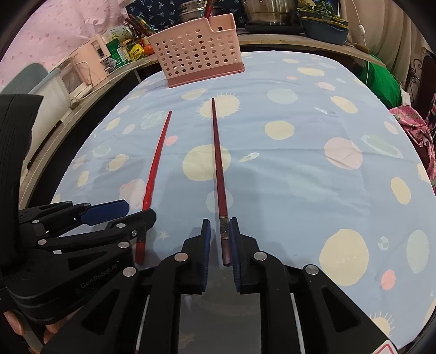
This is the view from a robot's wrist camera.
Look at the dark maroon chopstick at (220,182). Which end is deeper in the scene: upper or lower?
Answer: The upper end
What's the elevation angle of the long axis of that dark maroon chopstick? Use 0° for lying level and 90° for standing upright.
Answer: 1°
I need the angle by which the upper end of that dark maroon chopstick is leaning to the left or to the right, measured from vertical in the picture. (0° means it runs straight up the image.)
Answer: 5° to the left
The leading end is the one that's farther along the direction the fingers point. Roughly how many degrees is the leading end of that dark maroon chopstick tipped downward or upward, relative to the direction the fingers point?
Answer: 41° upward
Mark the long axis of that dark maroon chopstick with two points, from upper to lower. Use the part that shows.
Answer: (212,98) and (227,266)
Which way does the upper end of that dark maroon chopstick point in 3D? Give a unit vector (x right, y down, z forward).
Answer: (-0.06, -0.80, 0.59)
